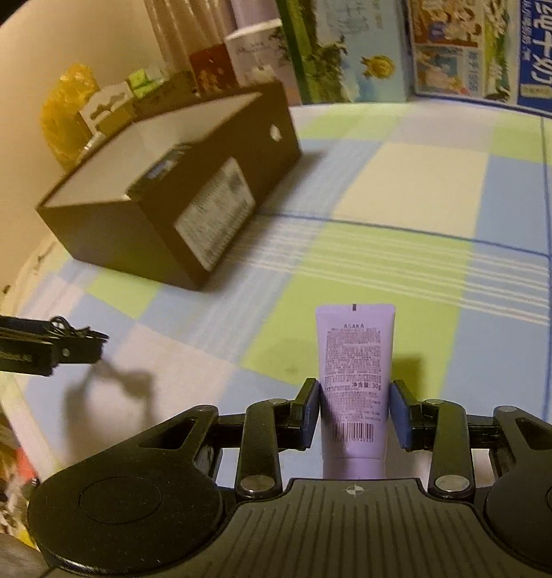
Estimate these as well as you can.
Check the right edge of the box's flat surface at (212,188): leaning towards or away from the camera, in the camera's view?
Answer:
away
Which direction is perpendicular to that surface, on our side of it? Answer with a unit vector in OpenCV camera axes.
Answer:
x=0.84, y=0.16, z=-0.52
